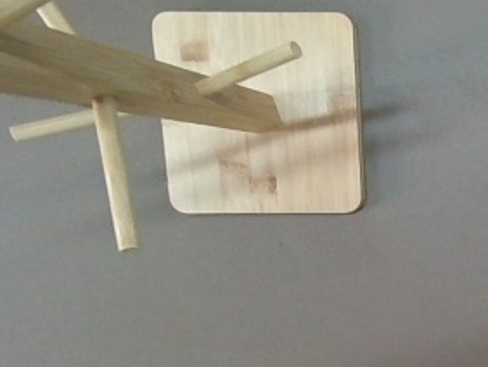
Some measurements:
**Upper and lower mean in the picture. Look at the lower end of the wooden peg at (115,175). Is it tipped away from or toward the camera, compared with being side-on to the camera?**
toward the camera

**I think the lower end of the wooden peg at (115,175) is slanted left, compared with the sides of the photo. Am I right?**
no

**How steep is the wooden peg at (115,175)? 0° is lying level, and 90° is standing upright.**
19 degrees

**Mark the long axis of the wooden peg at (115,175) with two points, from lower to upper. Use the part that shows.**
(127,249) and (103,97)

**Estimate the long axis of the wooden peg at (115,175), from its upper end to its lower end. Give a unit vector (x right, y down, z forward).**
[0.13, 0.91, -0.40]

